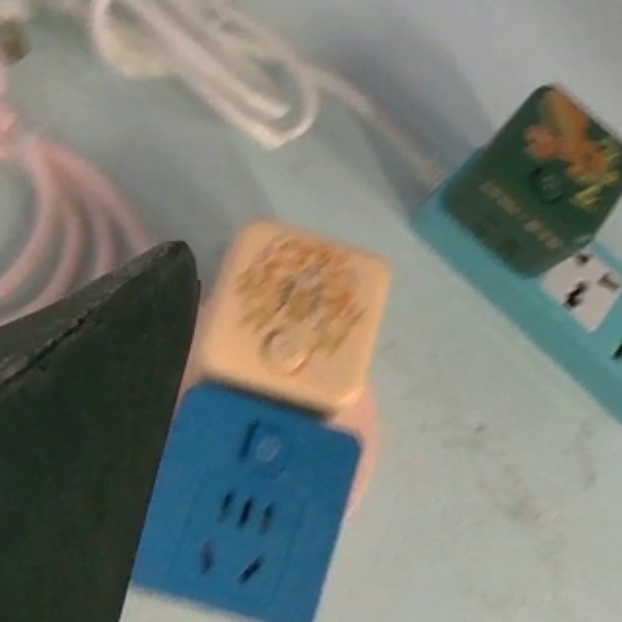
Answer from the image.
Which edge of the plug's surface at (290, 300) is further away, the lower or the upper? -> the upper edge
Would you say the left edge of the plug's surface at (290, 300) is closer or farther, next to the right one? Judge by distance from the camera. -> closer
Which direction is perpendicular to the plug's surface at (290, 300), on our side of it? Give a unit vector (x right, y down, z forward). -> [0.19, -0.28, -0.94]
